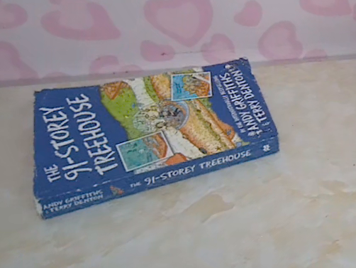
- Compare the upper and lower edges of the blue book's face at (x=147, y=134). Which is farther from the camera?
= The upper edge
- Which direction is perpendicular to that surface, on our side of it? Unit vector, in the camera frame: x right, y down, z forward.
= x=-0.14, y=-0.72, z=-0.68
